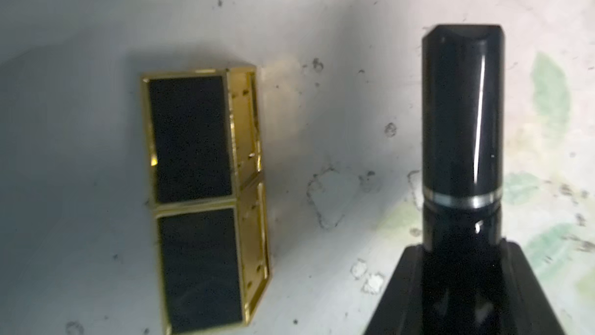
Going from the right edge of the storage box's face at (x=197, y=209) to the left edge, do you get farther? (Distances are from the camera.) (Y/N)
Y
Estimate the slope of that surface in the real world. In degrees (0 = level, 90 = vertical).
3 degrees
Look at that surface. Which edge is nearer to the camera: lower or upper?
the upper edge
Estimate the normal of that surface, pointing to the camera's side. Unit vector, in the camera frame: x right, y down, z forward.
x=-0.27, y=0.32, z=-0.91
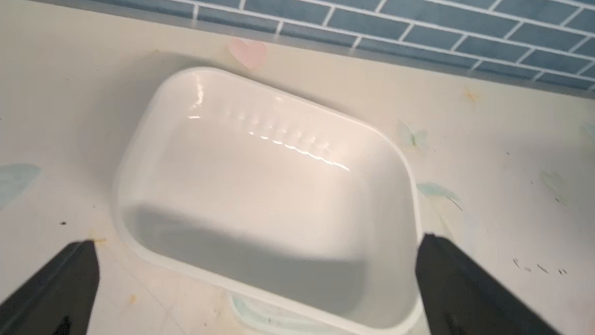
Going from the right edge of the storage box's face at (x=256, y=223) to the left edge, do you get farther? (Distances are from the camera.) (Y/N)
N
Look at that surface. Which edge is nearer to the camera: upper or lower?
the lower edge
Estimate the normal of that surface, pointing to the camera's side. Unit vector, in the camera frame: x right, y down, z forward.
x=0.33, y=-0.42, z=-0.85
